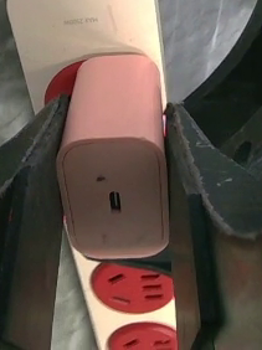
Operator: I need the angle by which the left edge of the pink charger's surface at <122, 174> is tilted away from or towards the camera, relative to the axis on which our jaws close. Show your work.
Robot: Normal (right, down, forward): x=0.04, y=0.62, z=-0.78
Line between the fingertips: x=1.00, y=0.01, z=-0.02
Result: Towards the camera by 4 degrees.
